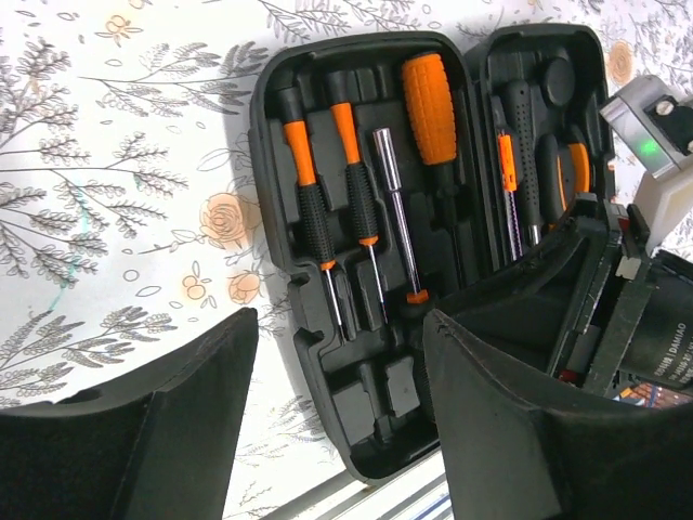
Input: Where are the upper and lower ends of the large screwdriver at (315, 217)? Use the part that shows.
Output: (286, 88) and (342, 338)
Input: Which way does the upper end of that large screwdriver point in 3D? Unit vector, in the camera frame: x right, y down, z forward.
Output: x=-0.20, y=-0.96, z=-0.20
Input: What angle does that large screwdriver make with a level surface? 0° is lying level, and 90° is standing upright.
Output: 1 deg
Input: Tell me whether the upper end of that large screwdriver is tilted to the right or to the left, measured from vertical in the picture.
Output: left
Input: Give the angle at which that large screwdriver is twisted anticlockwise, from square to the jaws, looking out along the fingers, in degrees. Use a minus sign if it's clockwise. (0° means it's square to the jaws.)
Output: 15
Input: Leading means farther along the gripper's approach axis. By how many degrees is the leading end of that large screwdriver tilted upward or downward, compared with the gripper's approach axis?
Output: up by 52 deg
